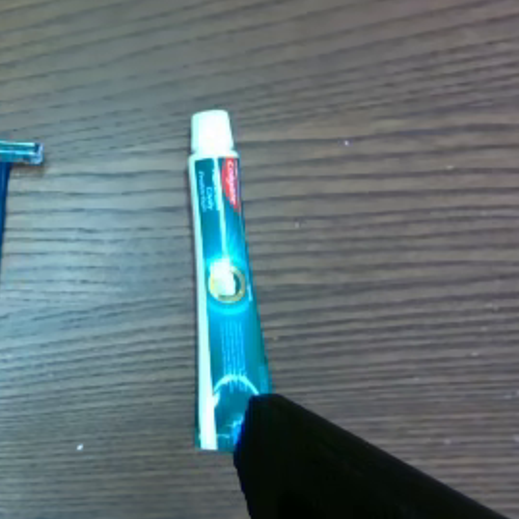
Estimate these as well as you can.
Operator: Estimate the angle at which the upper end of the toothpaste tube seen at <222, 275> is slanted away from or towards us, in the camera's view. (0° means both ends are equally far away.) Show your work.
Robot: Ends: upper <205, 111>; lower <239, 452>
Axis, lower to upper (right, down, forward): [-0.08, -1.00, 0.03]
Result: 1° away from us
